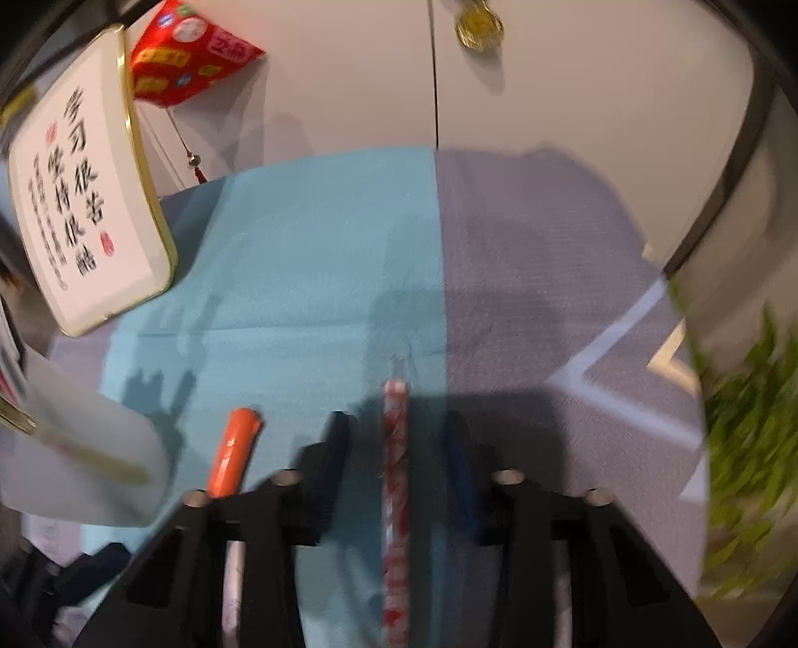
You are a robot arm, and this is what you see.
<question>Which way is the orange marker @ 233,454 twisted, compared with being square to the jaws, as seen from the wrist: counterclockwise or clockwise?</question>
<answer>Clockwise</answer>
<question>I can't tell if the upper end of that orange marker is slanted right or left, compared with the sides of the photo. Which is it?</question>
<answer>Right</answer>
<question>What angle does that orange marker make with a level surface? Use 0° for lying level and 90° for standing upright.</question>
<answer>0°</answer>
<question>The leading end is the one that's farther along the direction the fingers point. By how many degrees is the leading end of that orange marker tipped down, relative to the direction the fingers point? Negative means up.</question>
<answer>-49</answer>
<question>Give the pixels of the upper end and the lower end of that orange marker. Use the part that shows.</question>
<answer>250,409 and 218,500</answer>
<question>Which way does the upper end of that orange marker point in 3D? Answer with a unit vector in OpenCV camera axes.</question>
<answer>x=0.28, y=-0.84, z=0.47</answer>
